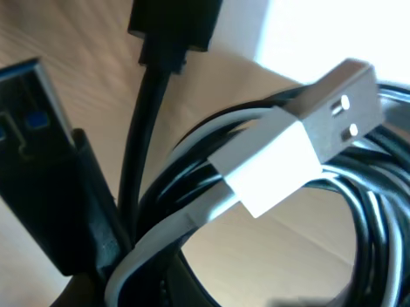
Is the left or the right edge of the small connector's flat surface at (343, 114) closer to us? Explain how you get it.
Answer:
Normal (right, down, forward): [0.46, 0.28, -0.84]
Result: The left edge.
